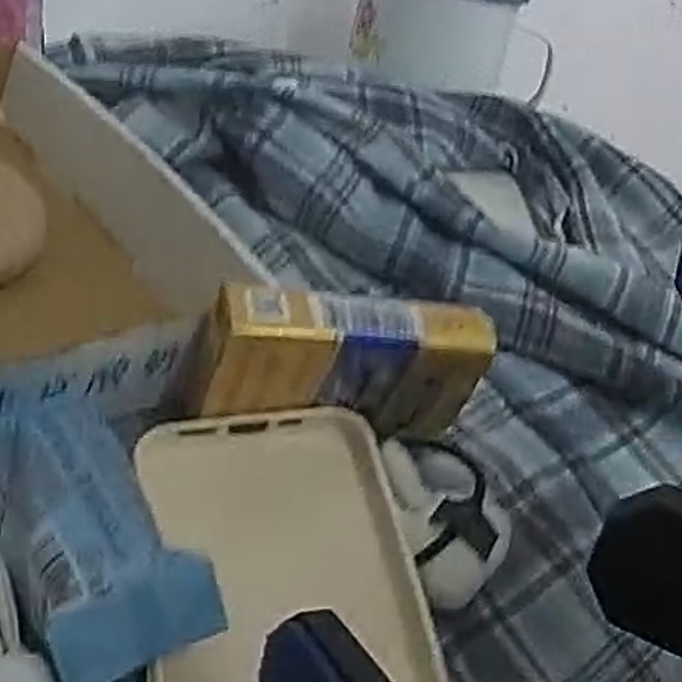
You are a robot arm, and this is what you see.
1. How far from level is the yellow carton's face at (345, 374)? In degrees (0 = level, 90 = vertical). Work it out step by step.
Normal (right, down, forward): [0.22, 0.70, -0.68]
Up: [0.33, -0.76, -0.56]
Result: 85 deg.
